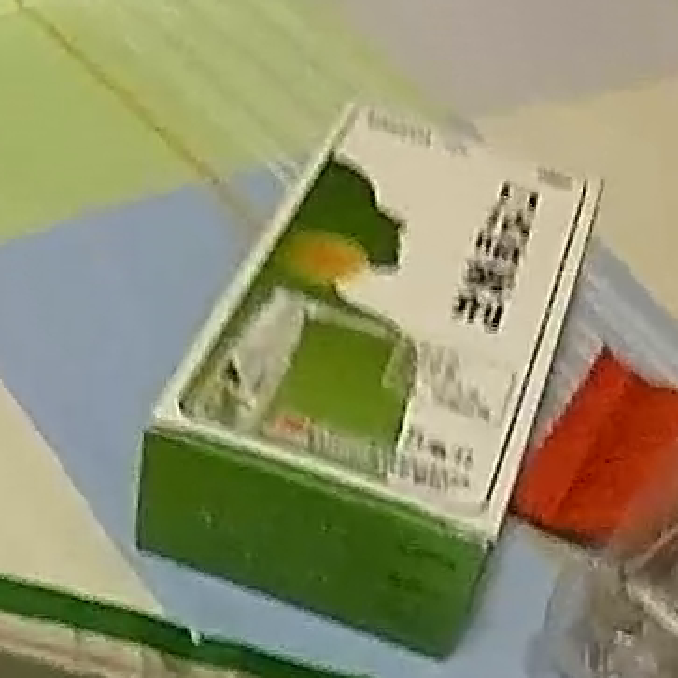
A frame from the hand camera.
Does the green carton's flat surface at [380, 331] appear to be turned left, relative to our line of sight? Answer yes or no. no
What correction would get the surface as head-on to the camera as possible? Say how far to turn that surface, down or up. turn it down by 51°
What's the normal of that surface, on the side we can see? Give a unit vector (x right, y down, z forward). (0.17, -0.76, -0.63)
